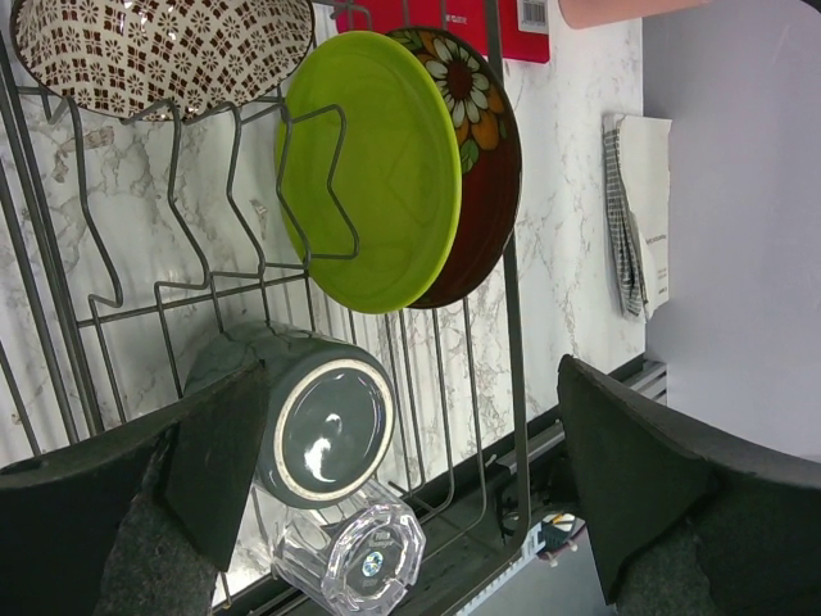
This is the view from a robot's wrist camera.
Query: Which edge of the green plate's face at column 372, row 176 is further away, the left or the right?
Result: the left edge
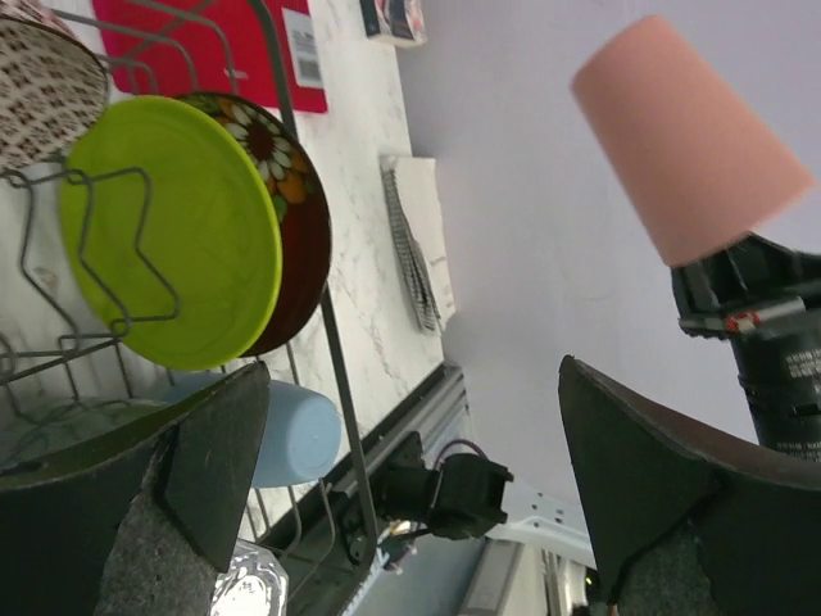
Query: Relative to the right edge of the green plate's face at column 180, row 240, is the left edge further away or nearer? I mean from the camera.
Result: further away
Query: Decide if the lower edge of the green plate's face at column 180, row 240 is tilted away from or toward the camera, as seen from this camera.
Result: away
